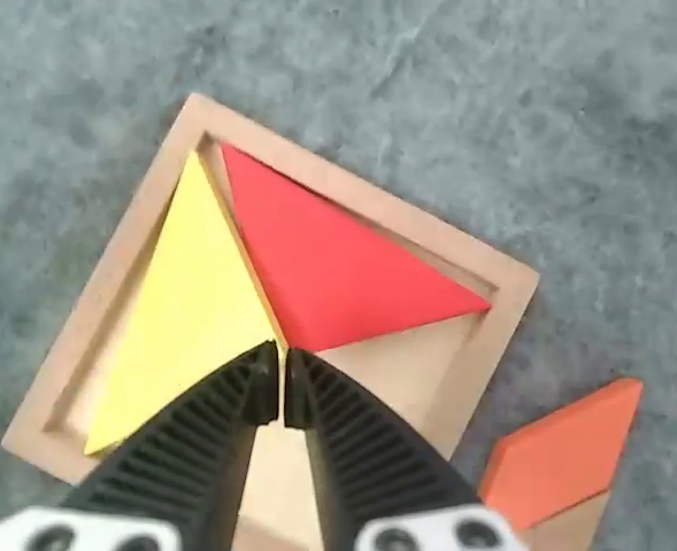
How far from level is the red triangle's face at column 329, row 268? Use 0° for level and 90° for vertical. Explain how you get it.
Normal (right, down, forward): [0.08, -0.03, -1.00]
Up: [0.06, -0.01, -1.00]
Result: 1°

